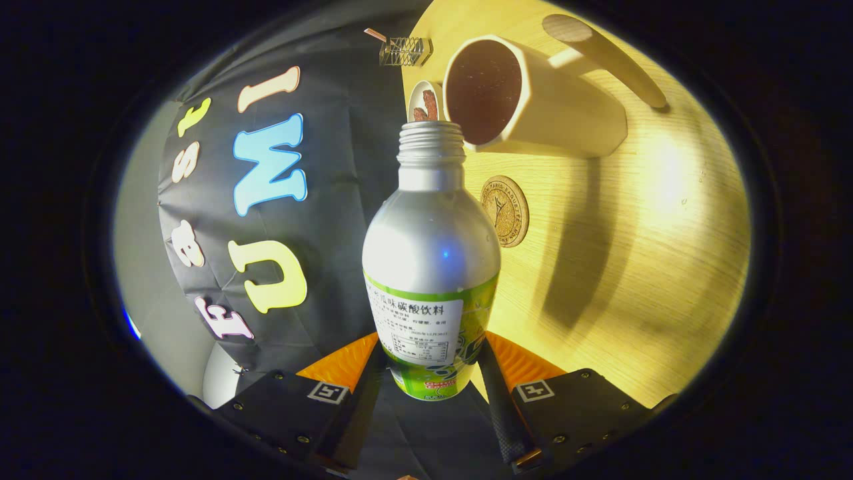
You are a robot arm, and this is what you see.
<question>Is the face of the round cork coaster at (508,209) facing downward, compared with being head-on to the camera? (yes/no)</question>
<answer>yes</answer>
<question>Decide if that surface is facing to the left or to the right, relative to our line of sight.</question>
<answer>left</answer>
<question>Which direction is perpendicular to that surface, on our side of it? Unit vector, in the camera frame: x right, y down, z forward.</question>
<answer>x=-0.94, y=0.23, z=-0.25</answer>
